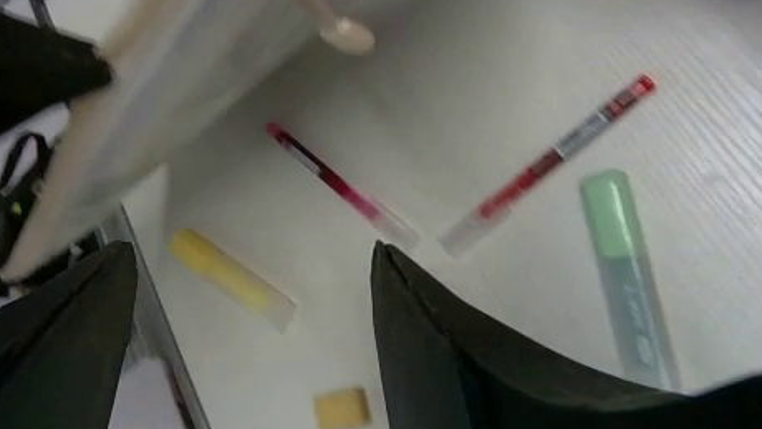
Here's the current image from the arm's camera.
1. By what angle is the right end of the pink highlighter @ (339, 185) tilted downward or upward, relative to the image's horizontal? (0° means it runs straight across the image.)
39° down
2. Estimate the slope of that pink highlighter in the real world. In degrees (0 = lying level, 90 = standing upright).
1°
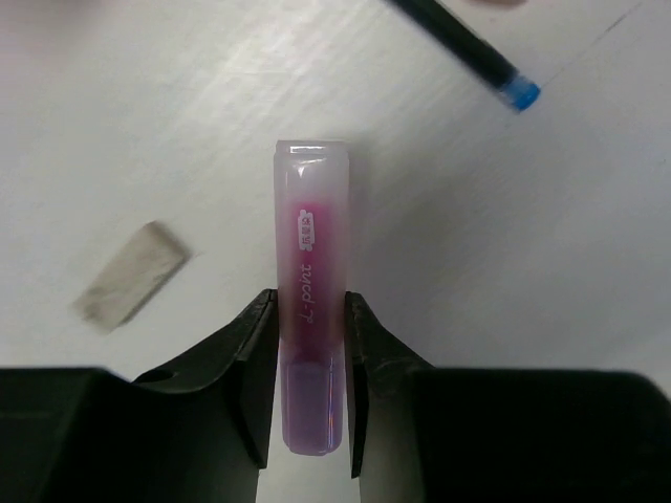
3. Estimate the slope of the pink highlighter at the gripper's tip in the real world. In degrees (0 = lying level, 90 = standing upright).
8°
